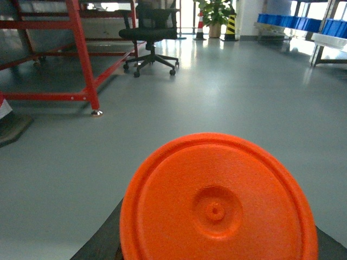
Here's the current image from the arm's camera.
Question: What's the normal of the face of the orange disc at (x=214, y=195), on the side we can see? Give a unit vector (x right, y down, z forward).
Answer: [-0.04, -0.15, -0.99]

